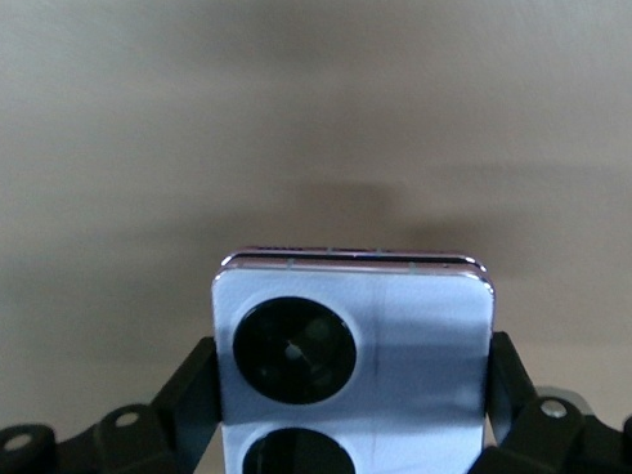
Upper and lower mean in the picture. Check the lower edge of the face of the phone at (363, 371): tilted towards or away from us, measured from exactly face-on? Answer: Away.
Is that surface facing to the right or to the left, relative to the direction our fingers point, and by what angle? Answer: Left by 1°.
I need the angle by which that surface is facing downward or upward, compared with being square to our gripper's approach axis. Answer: Down by 6°.
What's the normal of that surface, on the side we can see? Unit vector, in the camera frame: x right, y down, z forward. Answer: x=-0.14, y=0.35, z=-0.93
